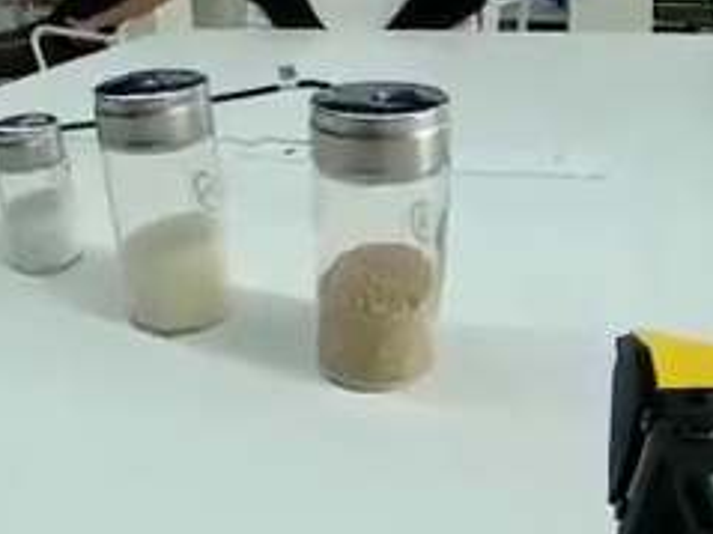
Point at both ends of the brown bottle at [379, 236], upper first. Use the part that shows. [380, 82] and [372, 389]
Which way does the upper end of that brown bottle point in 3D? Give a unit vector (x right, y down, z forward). (0.00, -0.87, -0.49)
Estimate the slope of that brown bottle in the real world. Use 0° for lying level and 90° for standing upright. 88 deg.
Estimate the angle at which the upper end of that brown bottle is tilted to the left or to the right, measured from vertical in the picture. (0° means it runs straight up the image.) 1 deg right.
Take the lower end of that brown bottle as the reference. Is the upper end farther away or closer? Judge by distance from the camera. Closer.
